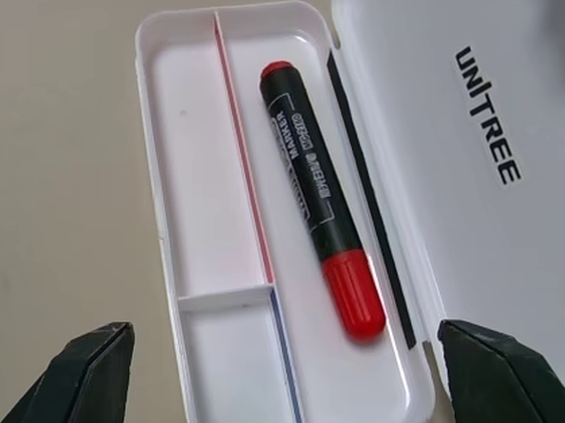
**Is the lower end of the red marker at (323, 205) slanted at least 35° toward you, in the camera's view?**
Nope

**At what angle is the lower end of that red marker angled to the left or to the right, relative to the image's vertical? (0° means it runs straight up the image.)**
Right by 19°

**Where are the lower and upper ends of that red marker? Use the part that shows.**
(368, 340) and (275, 61)

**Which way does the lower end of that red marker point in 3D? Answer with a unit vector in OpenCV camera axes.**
[0.28, 0.87, -0.41]

